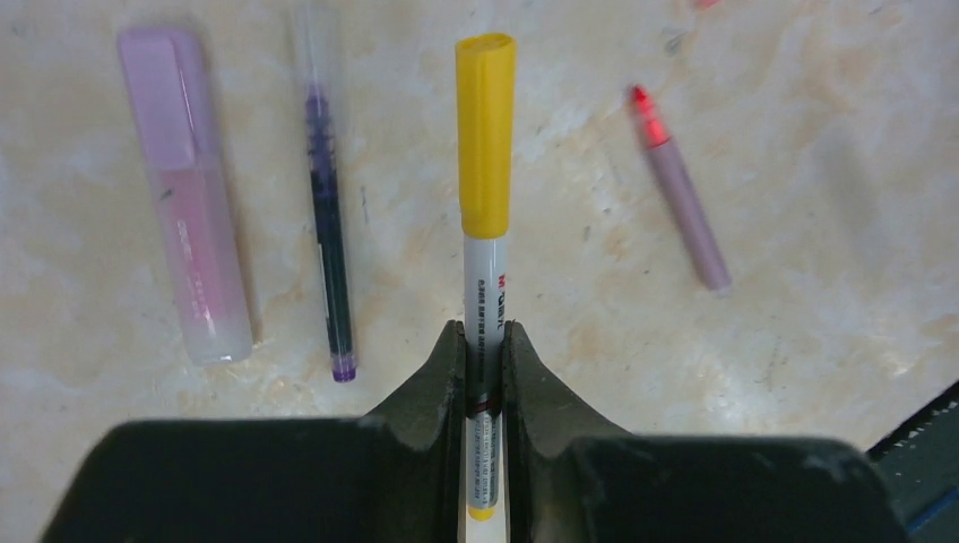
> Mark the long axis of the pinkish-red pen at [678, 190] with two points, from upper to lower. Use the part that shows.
[634, 87] and [722, 293]
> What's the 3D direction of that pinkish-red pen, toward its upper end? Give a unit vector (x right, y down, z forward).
(-0.50, -0.80, -0.33)
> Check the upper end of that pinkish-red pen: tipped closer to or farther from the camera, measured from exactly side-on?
closer to the camera
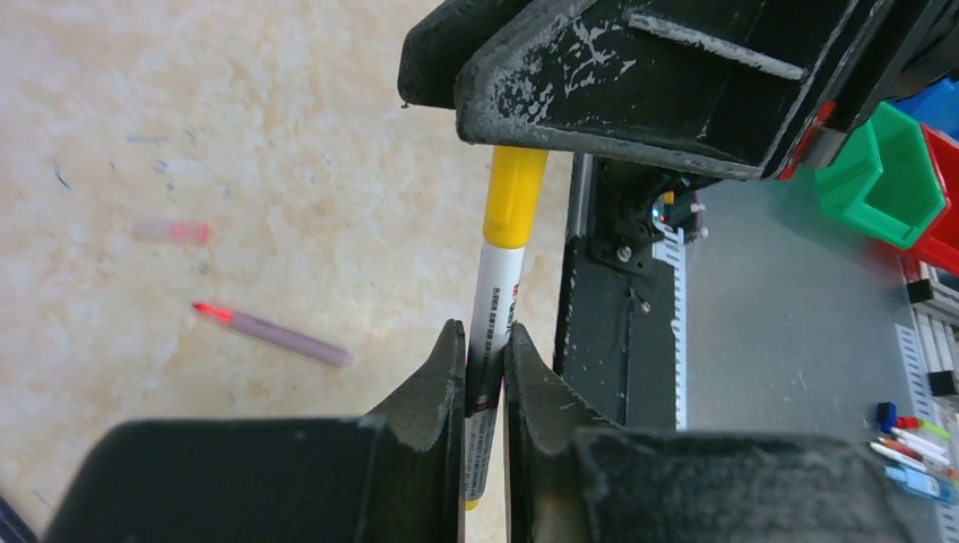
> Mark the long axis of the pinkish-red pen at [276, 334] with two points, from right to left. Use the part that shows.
[351, 362] and [192, 304]
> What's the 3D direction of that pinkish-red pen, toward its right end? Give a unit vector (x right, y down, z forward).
(0.89, 0.39, 0.25)
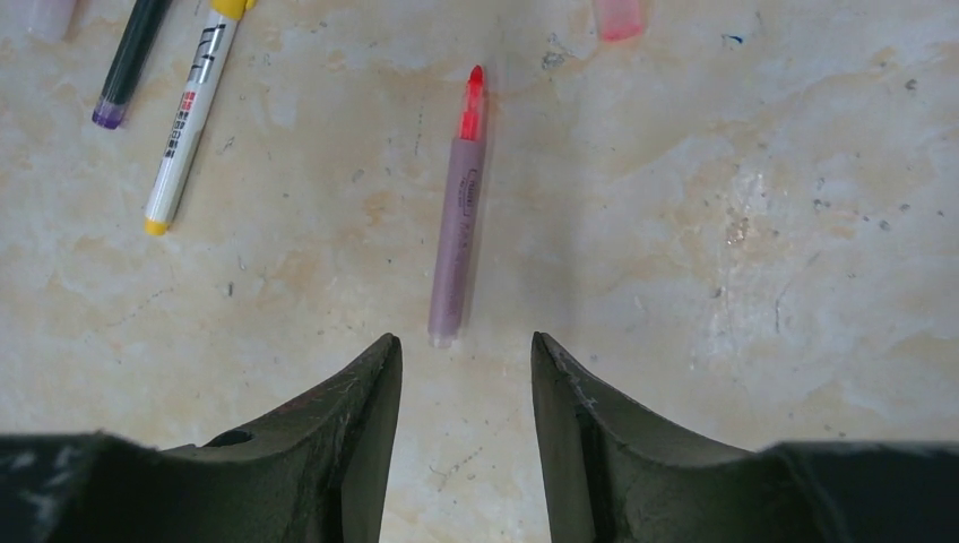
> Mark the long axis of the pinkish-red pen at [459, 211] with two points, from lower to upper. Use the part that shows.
[441, 347] and [478, 66]
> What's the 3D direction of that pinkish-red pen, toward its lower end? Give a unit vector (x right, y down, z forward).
(-0.14, 0.96, 0.24)
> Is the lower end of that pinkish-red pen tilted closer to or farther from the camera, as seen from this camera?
farther from the camera
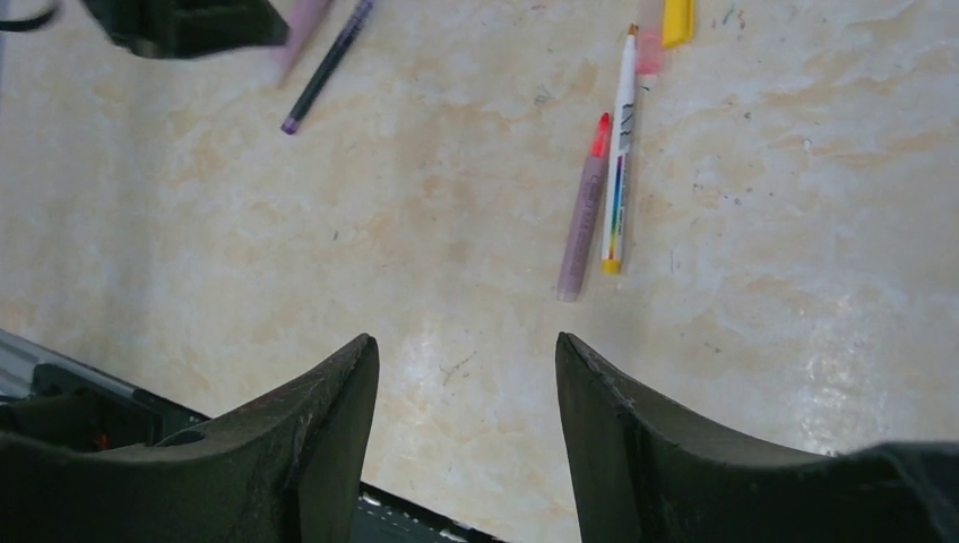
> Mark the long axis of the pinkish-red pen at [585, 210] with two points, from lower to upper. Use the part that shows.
[565, 301] and [606, 113]
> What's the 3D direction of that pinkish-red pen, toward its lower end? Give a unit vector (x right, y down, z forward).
(-0.20, 0.98, 0.10)
